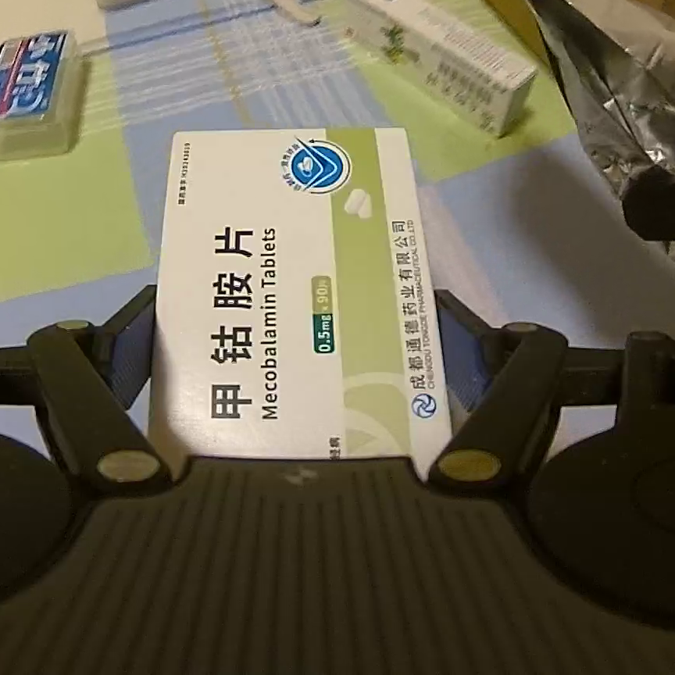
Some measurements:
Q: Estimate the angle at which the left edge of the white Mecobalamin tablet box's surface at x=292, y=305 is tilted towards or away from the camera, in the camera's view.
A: 0 degrees
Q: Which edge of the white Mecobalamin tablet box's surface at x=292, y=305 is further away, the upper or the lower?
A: Upper
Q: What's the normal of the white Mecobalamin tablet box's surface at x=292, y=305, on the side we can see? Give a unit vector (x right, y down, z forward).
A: x=0.08, y=-0.31, z=-0.95
